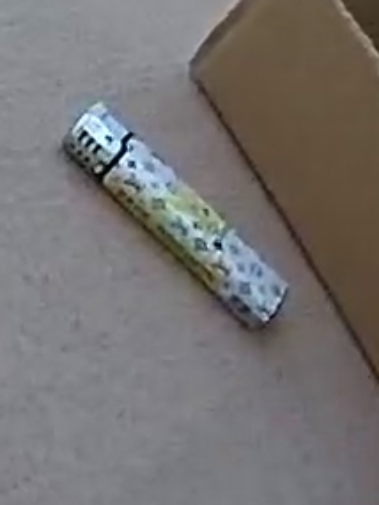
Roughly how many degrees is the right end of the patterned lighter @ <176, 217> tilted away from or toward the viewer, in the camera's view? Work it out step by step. Ends: right <275, 315>; left <75, 121>
Axis, left to right (right, down, forward): [0.72, 0.69, 0.08]
Result: away by 3 deg
